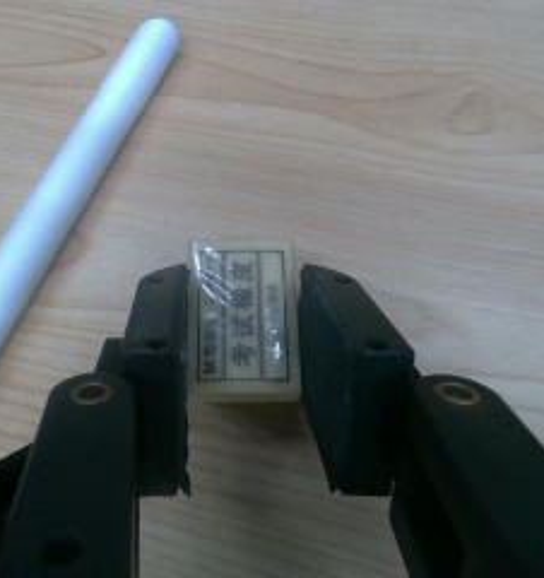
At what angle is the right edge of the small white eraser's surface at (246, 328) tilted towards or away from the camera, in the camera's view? Away from the camera by 4 degrees
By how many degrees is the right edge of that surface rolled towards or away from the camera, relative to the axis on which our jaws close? Towards the camera by 3 degrees
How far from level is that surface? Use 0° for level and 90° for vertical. 8 degrees
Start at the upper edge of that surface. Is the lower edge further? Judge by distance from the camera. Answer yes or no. No
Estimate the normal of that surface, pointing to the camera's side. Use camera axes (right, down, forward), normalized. x=0.11, y=-0.27, z=-0.96
